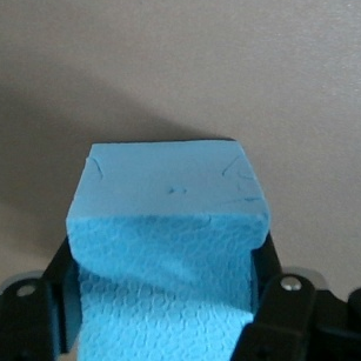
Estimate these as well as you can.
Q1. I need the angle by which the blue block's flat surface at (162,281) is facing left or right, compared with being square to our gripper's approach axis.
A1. right by 5°

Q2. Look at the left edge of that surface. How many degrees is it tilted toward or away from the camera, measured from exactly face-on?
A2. toward the camera by 1°

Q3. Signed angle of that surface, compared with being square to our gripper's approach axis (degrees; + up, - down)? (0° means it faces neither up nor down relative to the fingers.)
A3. -6

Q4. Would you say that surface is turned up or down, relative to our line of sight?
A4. down

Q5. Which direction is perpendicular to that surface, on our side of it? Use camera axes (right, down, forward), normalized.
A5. [0.05, 0.42, -0.91]

